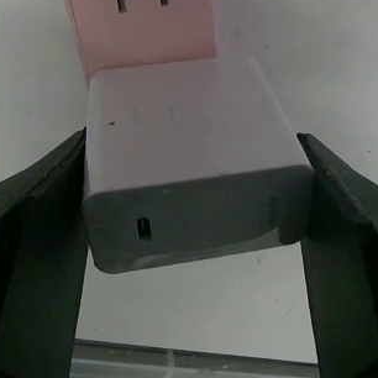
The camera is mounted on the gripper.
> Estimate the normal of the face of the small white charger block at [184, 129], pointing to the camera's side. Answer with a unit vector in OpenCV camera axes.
[-0.04, -0.72, -0.69]
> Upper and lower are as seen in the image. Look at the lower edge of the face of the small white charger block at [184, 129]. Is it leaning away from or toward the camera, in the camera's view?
Toward.
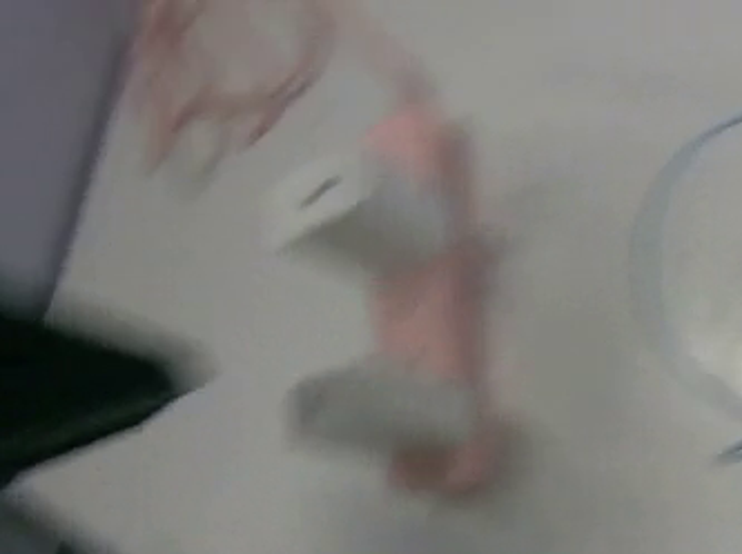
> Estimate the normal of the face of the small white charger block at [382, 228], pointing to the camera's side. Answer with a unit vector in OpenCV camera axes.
[0.22, 0.78, -0.59]
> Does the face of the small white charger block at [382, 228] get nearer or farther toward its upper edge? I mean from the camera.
Nearer.
